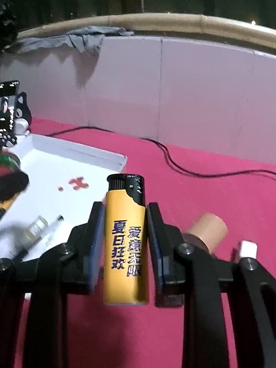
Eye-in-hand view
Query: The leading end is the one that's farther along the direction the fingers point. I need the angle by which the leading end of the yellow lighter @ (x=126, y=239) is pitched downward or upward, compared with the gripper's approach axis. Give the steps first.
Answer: Ends: upper (x=126, y=173); lower (x=125, y=305)
Axis, lower to upper (right, down, forward): (-0.02, -0.89, 0.46)
Fingers: (-0.06, -0.40, 0.92)
Result: 39 degrees up
